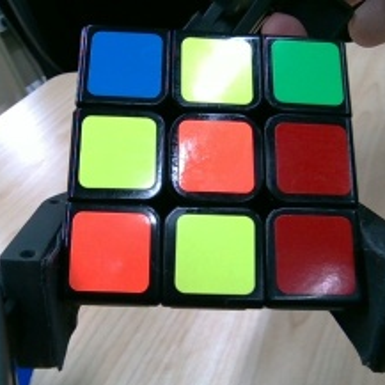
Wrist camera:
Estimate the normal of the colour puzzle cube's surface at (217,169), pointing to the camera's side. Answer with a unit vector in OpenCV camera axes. x=0.09, y=-0.28, z=-0.96
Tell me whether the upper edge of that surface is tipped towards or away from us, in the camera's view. away from us
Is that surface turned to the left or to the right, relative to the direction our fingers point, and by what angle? 0 degrees
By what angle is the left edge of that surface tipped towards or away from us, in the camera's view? 9 degrees towards us
